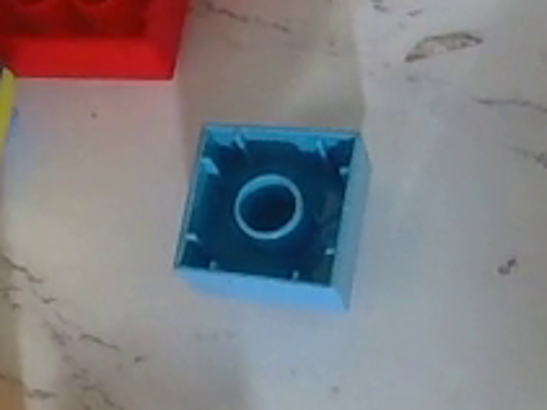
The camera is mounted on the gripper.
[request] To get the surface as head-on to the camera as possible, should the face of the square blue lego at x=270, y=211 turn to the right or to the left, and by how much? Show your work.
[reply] Normal (right, down, forward): (-0.22, -0.35, -0.91)
Result: Turn it to the right by 14 degrees.
